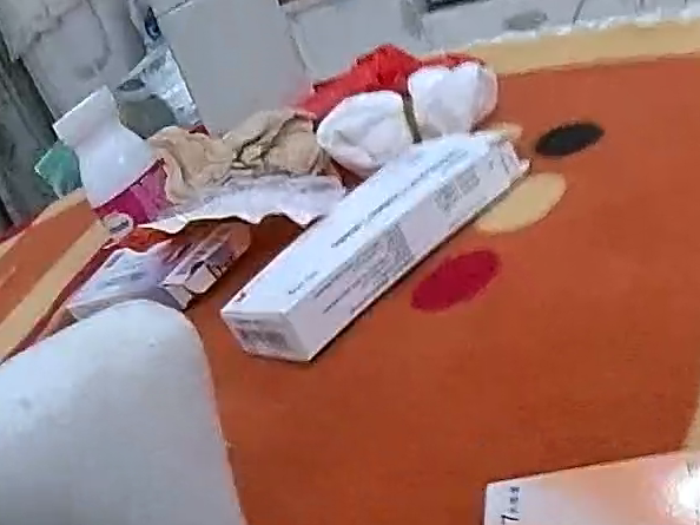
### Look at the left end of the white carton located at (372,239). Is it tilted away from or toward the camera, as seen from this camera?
Toward.

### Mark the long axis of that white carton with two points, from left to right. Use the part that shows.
(248,354) and (504,136)

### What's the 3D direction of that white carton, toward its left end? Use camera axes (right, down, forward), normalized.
[-0.66, 0.58, -0.49]

